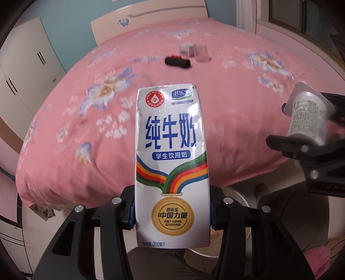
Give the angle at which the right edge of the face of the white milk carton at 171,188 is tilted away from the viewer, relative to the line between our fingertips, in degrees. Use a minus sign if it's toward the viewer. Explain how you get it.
Normal (right, down, forward): [-0.07, -0.32, -0.95]
Line between the fingertips: [1.00, 0.01, 0.00]
Result: -4
